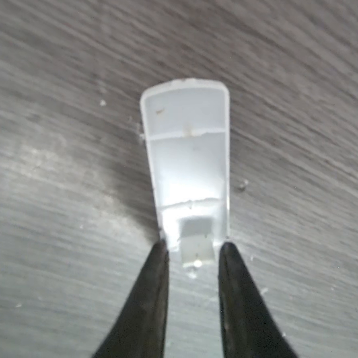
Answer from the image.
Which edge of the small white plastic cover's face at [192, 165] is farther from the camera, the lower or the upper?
the lower edge
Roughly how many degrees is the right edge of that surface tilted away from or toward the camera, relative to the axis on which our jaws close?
away from the camera by 4 deg
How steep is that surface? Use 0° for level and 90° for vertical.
3 deg
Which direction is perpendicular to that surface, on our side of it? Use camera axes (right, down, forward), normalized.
[0.04, 0.56, -0.82]
